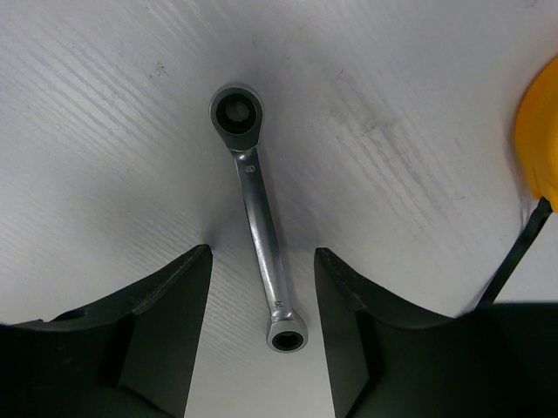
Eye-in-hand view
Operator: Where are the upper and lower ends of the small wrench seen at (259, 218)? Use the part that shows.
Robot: (229, 84) and (290, 352)
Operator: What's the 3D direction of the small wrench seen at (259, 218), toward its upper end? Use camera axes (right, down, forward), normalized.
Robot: x=-0.16, y=-0.85, z=-0.50
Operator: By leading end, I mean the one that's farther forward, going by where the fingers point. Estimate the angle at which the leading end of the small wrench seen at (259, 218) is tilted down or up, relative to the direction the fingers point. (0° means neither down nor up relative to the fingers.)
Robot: up by 71 deg
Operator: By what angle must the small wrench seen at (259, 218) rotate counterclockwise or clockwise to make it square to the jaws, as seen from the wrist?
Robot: turn it clockwise by 10 deg
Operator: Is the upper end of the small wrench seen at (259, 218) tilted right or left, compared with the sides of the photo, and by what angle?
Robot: left by 13 deg
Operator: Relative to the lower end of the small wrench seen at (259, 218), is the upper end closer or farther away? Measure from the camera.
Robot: closer
